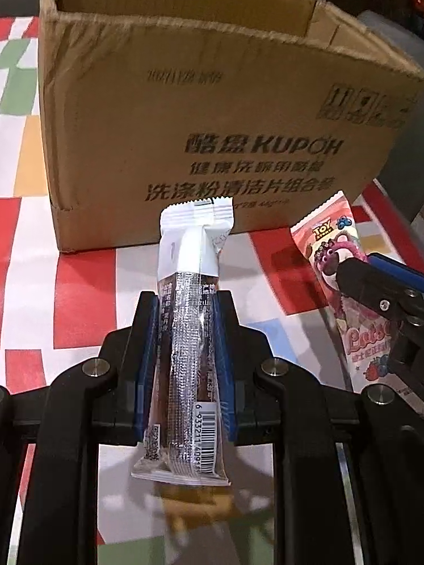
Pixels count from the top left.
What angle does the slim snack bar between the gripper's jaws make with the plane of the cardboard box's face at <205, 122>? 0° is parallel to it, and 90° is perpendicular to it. 72 deg.
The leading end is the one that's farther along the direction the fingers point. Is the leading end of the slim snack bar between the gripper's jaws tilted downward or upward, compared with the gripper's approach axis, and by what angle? Upward by 46 deg.
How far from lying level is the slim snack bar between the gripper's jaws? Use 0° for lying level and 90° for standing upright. 13 deg.
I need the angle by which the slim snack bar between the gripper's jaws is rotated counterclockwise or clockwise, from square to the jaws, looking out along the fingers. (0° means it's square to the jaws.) Clockwise by 2 deg.
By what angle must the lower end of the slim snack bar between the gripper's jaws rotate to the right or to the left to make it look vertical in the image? Turn it to the right by 1 deg.
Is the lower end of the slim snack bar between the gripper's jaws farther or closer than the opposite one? Closer.
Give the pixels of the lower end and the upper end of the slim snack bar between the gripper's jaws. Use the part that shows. <183, 484> and <189, 196>
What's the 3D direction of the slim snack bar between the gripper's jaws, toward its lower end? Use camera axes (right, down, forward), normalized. x=0.01, y=0.95, z=-0.31
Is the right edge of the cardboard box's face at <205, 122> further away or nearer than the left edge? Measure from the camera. Further away.
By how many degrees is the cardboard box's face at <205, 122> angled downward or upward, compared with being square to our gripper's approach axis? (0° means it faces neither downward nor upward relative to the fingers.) Downward by 37 deg.
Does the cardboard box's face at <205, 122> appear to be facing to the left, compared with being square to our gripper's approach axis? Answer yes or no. No.
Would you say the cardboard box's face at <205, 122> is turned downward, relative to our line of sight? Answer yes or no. Yes.
